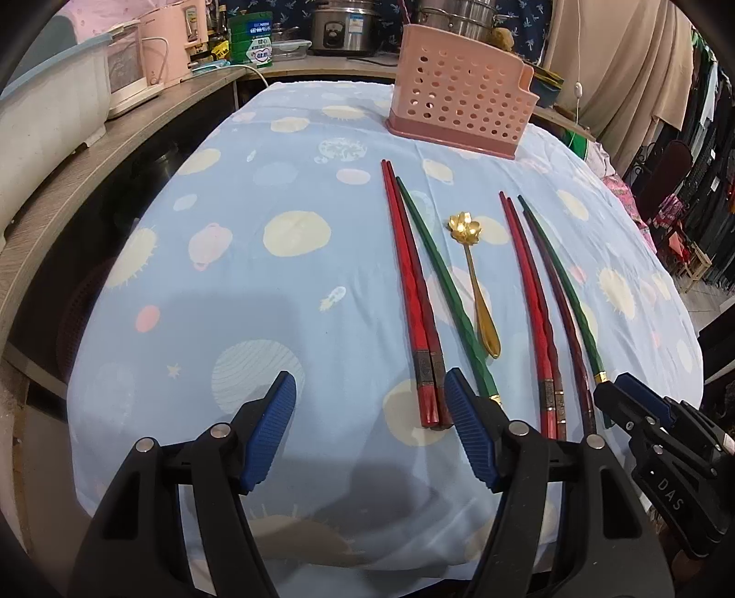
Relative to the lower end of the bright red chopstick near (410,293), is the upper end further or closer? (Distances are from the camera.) further
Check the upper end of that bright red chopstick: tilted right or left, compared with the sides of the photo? left
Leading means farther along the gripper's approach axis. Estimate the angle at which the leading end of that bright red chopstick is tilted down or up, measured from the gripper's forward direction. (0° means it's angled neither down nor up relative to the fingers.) 40° up
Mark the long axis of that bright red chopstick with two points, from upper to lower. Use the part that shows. (383,160) and (430,427)
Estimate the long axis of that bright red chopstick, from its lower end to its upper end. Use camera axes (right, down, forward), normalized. x=-0.06, y=-0.83, z=0.56
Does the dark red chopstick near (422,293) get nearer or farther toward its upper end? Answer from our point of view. farther
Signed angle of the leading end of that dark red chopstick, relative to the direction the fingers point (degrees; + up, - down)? 41
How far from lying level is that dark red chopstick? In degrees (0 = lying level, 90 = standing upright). 0°
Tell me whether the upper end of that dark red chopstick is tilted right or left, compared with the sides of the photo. left
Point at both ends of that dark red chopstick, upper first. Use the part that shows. (388,160) and (447,427)
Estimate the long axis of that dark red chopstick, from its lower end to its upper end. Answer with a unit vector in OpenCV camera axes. x=-0.07, y=-0.83, z=0.56
